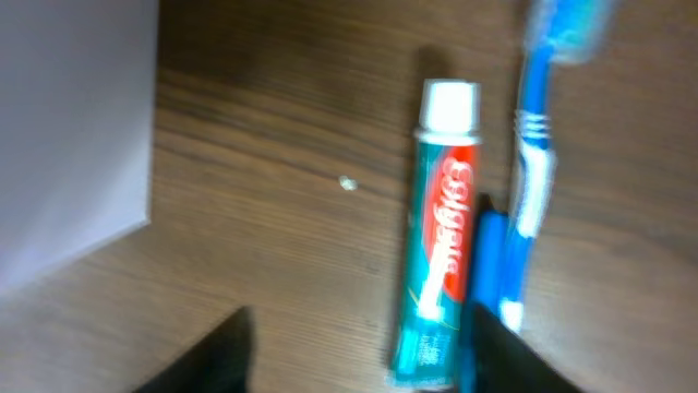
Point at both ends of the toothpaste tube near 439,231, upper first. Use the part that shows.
457,80 and 419,391
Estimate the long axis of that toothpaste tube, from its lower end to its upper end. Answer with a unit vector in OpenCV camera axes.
x=0.04, y=-0.96, z=-0.29
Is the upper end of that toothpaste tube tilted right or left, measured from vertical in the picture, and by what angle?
7 degrees right
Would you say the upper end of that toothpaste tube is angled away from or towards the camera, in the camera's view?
Towards
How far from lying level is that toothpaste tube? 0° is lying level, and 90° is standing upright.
4 degrees
